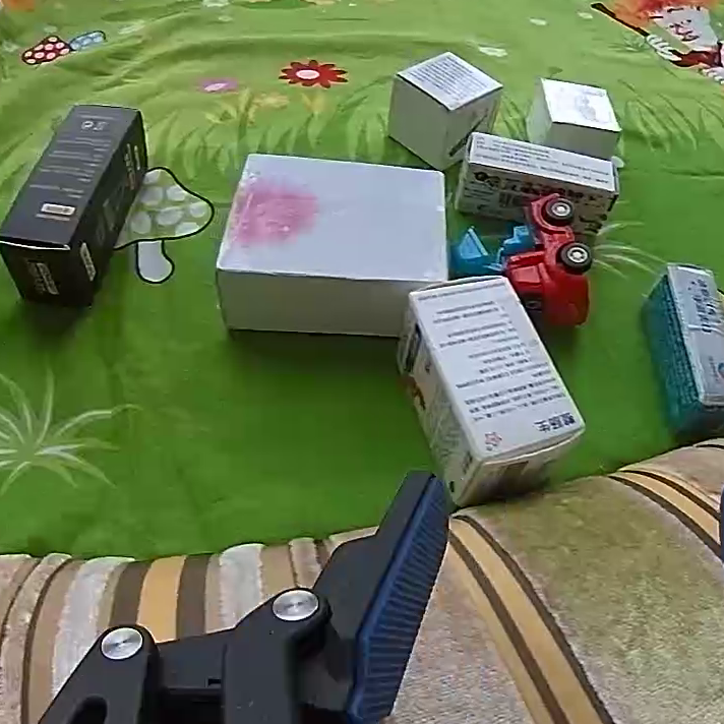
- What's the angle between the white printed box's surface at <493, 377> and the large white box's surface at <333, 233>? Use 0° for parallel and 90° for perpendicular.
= 2 deg
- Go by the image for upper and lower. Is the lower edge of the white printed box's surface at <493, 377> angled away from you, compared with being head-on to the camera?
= No
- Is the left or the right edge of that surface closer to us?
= Left
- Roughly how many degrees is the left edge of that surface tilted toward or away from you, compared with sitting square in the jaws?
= Toward by 20 deg
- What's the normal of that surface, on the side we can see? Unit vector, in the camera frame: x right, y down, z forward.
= x=0.07, y=-0.52, z=-0.85
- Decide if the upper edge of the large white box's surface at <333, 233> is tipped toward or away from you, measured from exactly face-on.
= Away
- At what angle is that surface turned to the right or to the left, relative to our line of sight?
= Right by 2 deg
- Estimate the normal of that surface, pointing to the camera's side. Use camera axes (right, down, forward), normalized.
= x=0.04, y=-0.53, z=-0.85
